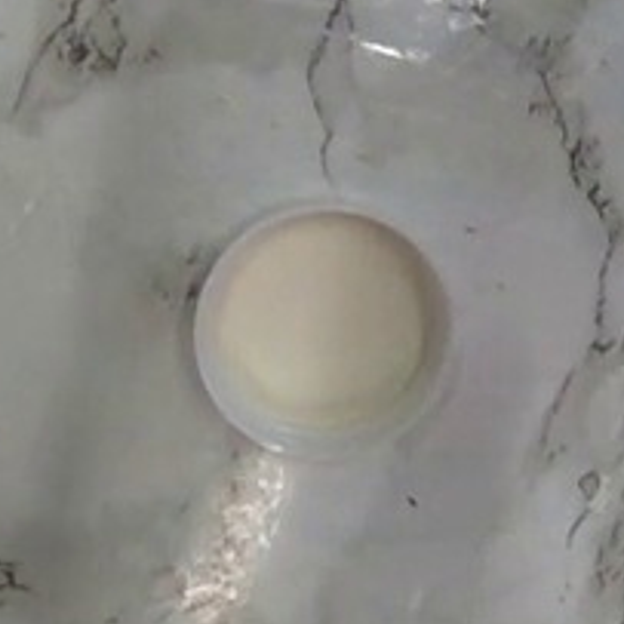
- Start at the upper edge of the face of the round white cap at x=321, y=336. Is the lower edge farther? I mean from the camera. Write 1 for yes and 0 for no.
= 1
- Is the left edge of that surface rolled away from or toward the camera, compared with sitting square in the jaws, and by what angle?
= 6° toward the camera.
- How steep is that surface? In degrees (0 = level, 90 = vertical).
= 0°.
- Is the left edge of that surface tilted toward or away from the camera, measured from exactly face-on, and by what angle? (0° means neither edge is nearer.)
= 4° toward the camera.
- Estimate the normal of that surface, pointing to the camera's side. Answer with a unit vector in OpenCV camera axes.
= [0.07, 0.24, -0.97]
